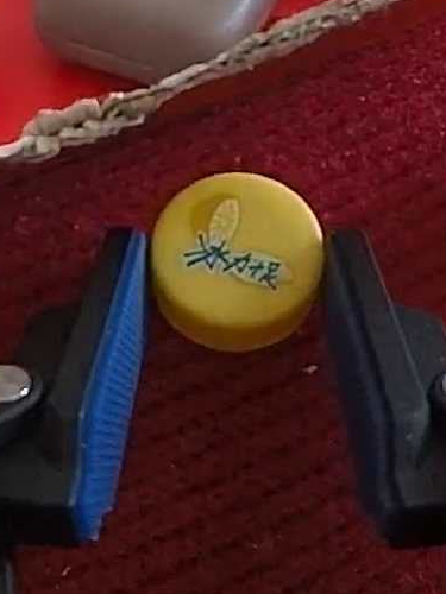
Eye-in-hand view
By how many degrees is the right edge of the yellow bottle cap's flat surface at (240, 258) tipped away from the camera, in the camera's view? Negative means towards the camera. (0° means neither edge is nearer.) 5
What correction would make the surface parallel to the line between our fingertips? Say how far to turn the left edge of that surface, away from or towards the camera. Turn it away from the camera by 4 degrees.
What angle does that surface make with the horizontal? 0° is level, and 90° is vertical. 6 degrees.
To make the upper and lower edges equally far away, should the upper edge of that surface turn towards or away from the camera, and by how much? Turn it towards the camera by 20 degrees.
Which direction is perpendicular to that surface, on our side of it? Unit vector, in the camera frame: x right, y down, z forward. (0.07, -0.28, -0.96)
